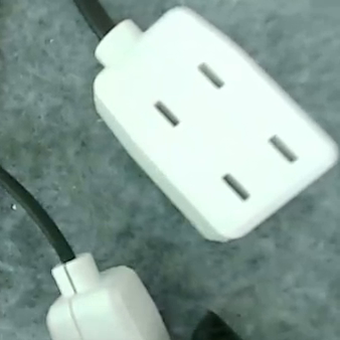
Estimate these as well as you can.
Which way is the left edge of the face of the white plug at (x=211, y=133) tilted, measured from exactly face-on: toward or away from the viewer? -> toward the viewer
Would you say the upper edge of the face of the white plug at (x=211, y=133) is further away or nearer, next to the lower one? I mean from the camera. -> further away
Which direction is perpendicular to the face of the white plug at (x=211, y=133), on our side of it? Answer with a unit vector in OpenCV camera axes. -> (0.09, -0.13, -0.99)
